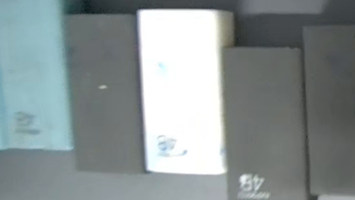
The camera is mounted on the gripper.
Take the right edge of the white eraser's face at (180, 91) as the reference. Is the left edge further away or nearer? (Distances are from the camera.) Further away
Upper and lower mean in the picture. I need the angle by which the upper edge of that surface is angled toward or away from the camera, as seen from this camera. 12° toward the camera
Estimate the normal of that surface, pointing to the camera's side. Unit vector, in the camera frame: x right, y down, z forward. (-0.61, 0.18, -0.77)
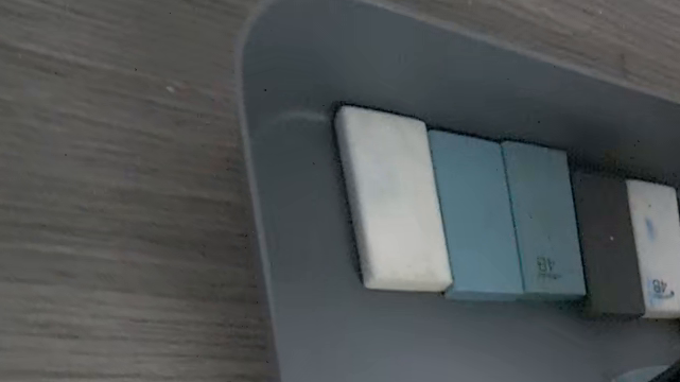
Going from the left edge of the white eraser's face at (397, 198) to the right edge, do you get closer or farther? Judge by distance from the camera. Farther
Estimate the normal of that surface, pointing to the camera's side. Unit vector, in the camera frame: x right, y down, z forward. (0.29, -0.38, -0.88)
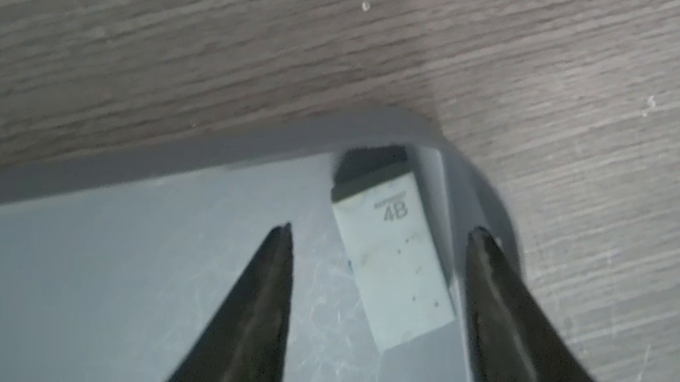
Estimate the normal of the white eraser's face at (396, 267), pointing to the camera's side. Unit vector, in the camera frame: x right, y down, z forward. (-0.09, 0.44, -0.89)
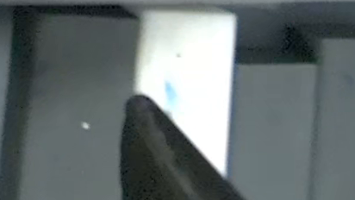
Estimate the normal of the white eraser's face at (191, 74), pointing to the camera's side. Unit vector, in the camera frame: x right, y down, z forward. (0.58, 0.38, -0.72)
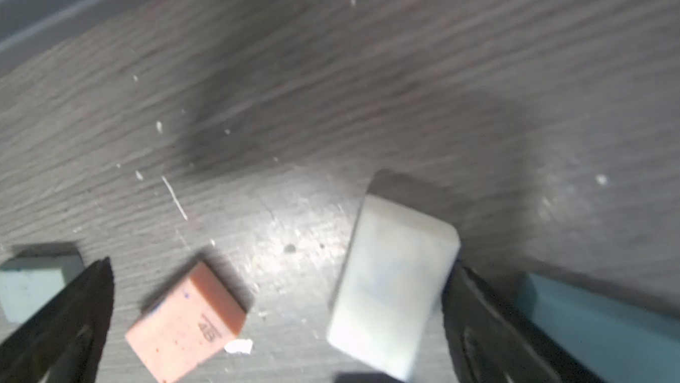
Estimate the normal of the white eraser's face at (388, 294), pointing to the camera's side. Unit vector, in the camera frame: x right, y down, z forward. (-0.17, 0.40, -0.90)
